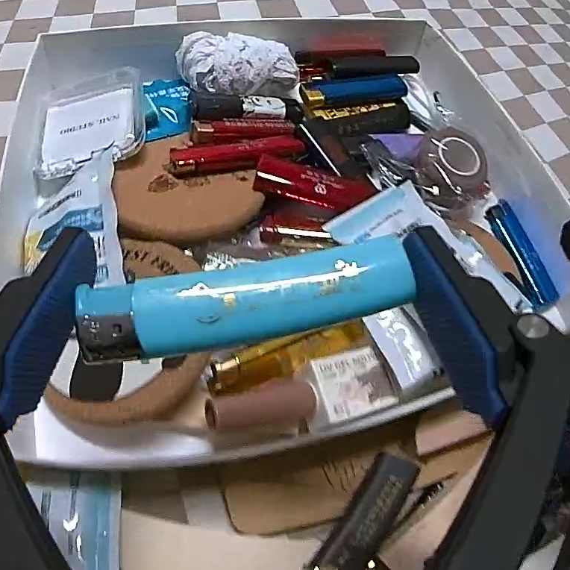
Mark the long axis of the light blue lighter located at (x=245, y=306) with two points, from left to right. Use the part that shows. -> (x=75, y=328) and (x=412, y=266)
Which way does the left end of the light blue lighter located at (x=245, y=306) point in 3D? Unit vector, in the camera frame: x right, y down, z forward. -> x=-0.96, y=0.20, z=-0.17
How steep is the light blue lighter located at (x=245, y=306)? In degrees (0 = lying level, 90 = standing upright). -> 4 degrees
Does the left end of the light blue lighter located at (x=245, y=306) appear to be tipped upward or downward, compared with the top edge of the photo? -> Down
